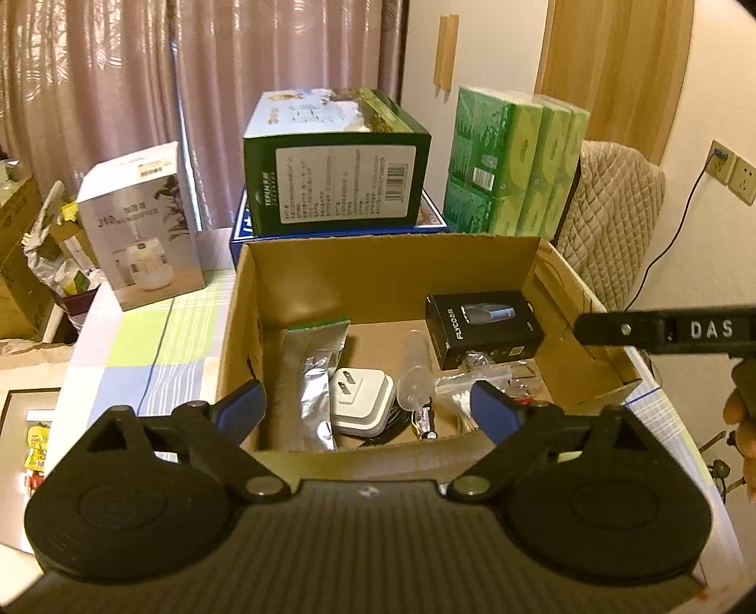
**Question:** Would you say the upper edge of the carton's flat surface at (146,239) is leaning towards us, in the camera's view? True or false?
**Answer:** True

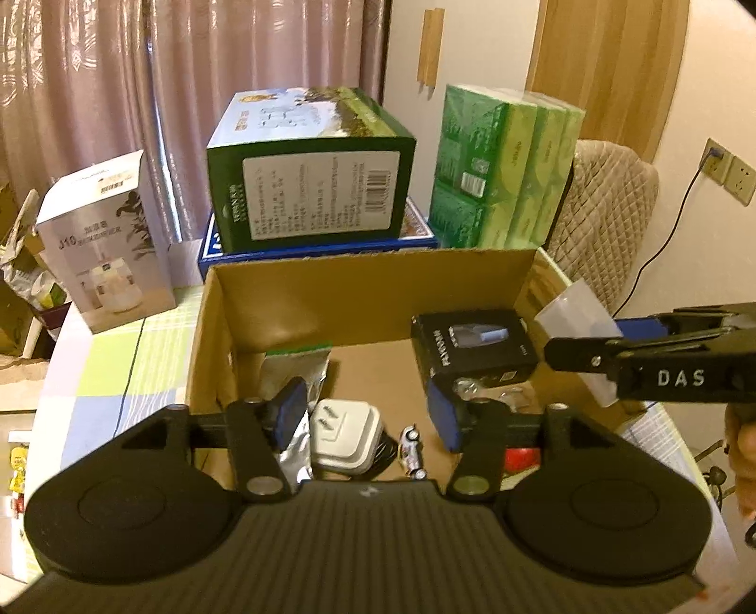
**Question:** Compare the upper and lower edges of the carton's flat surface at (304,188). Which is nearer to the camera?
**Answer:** Upper

